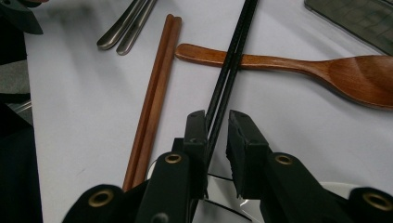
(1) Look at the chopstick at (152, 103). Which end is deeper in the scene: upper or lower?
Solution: the upper end
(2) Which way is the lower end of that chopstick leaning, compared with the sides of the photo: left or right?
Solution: left
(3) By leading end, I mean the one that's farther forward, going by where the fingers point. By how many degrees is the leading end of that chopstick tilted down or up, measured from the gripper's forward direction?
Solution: 44 degrees up
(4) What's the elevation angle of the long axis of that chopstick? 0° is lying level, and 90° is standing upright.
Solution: 0 degrees
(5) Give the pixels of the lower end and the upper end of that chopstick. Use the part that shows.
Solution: (131, 191) and (174, 15)
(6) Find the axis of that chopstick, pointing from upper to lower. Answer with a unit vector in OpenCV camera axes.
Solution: (-0.10, 0.87, -0.48)
